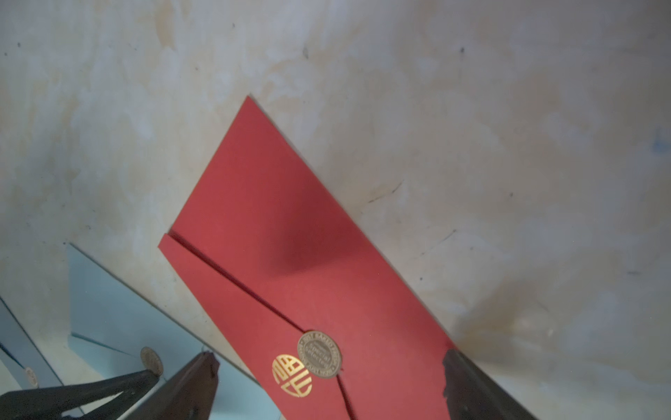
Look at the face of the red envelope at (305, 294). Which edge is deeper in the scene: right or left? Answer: left
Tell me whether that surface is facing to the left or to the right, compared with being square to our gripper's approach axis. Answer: left
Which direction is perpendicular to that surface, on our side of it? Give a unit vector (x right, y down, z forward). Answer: [-0.33, 0.16, -0.93]
